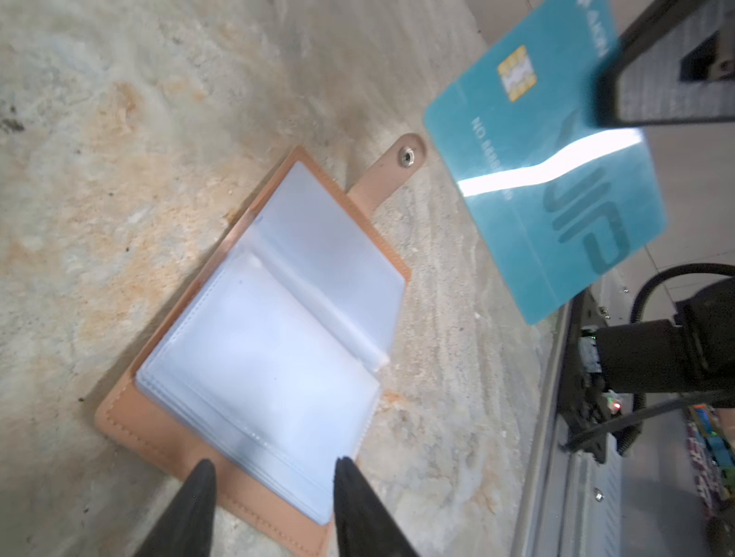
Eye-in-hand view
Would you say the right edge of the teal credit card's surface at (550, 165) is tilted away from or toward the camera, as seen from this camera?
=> Away
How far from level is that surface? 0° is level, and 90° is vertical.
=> 45°
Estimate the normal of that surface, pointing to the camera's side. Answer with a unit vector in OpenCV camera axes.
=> (0.32, 0.29, -0.90)
